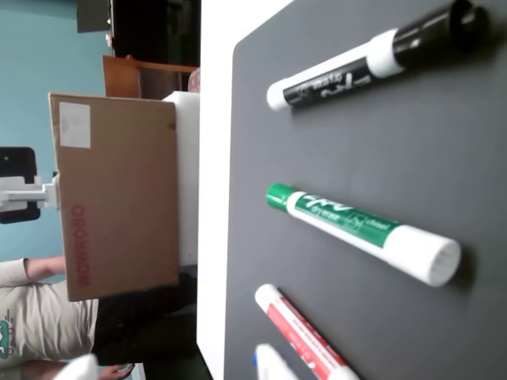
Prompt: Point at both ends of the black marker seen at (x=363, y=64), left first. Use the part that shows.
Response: (x=268, y=103) and (x=486, y=19)

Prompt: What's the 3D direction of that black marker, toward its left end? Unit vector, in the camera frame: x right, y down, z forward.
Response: [-0.45, -0.07, 0.89]

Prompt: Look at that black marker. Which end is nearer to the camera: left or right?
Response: right

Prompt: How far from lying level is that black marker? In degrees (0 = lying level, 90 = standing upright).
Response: 1 degree

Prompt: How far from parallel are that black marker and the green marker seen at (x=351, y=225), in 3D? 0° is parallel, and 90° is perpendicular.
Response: 8 degrees

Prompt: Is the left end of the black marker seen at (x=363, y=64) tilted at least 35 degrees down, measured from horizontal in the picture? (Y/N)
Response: N

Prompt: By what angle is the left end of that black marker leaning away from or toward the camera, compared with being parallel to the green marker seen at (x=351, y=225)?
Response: 4 degrees toward

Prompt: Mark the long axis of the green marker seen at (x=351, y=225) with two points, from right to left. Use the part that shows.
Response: (x=455, y=270) and (x=268, y=189)

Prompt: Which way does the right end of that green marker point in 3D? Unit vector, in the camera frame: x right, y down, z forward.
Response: [0.43, 0.21, -0.88]

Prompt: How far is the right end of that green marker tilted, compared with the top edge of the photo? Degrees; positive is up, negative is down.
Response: -23

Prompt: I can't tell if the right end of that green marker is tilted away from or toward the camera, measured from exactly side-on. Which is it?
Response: toward

